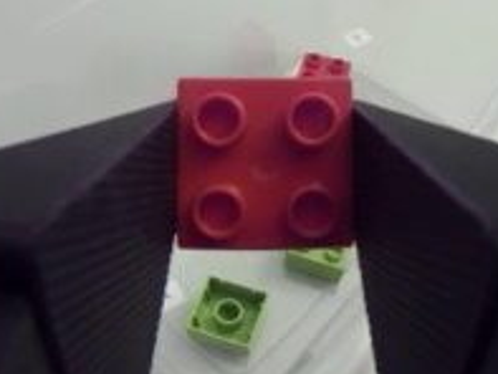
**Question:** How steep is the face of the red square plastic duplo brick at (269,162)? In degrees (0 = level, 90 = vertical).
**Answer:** 40°.

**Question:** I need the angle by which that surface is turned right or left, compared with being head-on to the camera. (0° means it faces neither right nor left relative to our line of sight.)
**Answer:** 2° right.

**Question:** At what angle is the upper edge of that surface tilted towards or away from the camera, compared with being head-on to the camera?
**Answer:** 7° towards.

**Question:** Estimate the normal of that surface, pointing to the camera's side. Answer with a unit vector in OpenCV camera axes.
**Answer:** (0.00, 0.16, -0.99)

